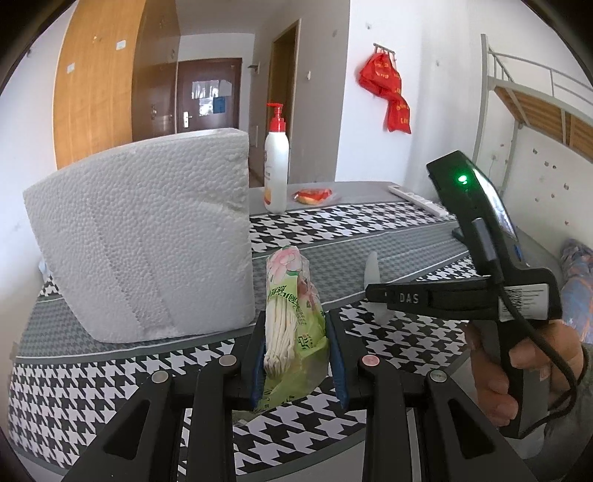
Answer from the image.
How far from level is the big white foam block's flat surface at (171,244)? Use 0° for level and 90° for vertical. 90 degrees.
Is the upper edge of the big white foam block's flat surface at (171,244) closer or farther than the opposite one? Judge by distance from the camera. Closer.
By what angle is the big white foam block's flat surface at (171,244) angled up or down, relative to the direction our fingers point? Down by 20 degrees.
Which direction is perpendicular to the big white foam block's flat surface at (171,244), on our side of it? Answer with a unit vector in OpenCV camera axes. x=0.35, y=0.49, z=-0.80
